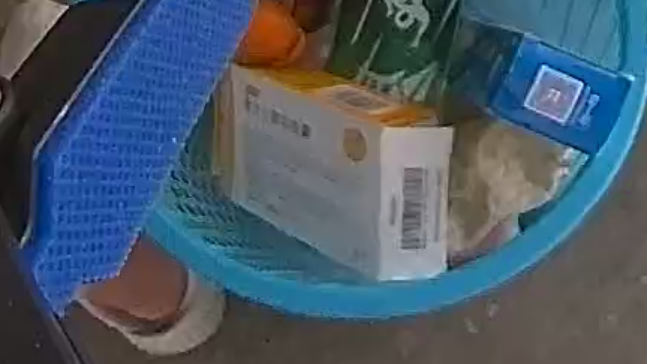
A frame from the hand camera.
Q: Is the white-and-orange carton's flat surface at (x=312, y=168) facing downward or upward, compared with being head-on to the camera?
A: down
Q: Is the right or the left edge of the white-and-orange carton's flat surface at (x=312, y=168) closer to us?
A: right
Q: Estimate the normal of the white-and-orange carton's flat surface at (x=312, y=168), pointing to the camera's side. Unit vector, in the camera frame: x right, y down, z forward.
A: x=-0.77, y=0.17, z=-0.62
